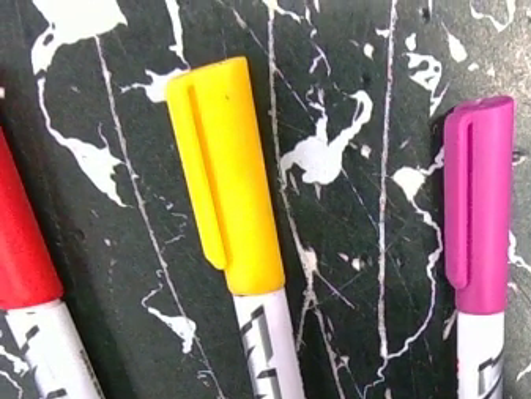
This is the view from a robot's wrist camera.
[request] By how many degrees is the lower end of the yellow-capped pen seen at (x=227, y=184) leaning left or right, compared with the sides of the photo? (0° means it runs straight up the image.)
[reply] right by 12 degrees
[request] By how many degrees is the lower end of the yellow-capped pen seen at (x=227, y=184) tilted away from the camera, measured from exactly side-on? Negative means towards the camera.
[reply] 3
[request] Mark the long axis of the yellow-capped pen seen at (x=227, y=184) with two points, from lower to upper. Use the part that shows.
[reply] (x=251, y=295) and (x=200, y=59)
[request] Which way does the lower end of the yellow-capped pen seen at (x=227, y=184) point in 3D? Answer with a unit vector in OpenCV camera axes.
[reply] x=0.15, y=0.99, z=0.07
